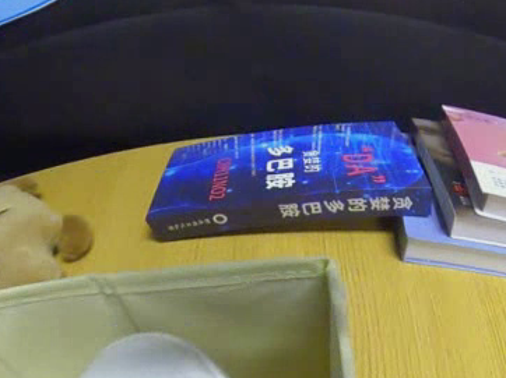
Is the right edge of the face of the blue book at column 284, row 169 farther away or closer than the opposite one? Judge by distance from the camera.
closer
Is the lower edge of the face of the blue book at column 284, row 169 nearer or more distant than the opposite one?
nearer
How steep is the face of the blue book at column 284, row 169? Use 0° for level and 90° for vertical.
7°
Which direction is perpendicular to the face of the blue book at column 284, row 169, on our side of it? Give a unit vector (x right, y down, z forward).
[-0.25, -0.81, -0.53]
